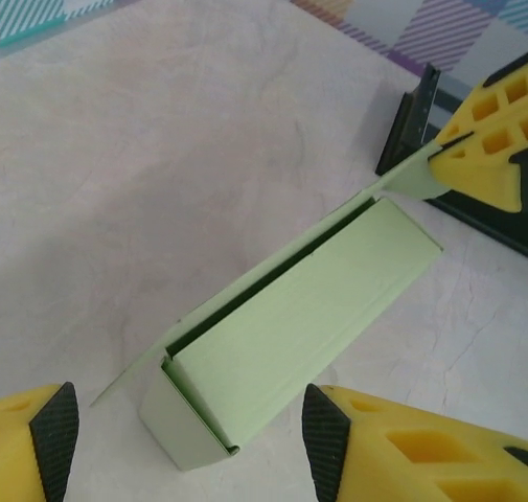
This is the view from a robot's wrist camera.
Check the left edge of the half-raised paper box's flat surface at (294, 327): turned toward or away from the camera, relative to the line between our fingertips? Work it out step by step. Normal (right, down, forward): x=0.36, y=-0.48, z=-0.80
Line between the fingertips: x=0.98, y=-0.01, z=0.18
Result: Toward.
